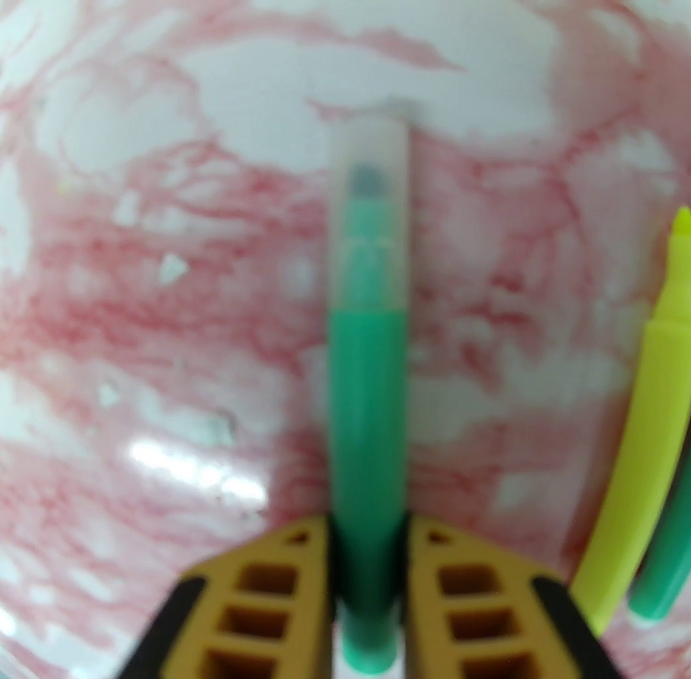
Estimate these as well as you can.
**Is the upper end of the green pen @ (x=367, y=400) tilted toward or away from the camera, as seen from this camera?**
toward the camera

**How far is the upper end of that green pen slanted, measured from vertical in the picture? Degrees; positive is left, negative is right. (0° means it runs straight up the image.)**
0

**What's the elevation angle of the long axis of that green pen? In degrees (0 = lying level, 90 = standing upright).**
3°

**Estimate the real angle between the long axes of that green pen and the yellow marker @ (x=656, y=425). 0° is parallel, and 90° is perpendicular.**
8°

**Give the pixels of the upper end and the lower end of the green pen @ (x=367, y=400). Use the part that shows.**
(x=366, y=115) and (x=369, y=673)

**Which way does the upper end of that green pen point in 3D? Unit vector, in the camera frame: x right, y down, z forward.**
[-0.01, -1.00, -0.08]

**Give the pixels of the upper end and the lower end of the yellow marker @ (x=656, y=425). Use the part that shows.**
(x=684, y=207) and (x=577, y=628)

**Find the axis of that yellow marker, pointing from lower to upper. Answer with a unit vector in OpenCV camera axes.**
[0.14, -0.98, -0.11]

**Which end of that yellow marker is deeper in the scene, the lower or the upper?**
the lower end

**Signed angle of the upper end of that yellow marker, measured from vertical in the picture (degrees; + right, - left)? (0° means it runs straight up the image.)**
14

